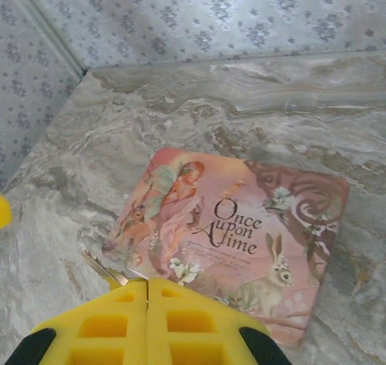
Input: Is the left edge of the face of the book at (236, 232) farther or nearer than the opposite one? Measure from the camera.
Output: farther
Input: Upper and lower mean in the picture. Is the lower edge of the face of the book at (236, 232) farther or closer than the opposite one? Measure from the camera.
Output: closer
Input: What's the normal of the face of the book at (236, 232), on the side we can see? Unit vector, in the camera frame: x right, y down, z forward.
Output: (-0.33, -0.50, -0.80)
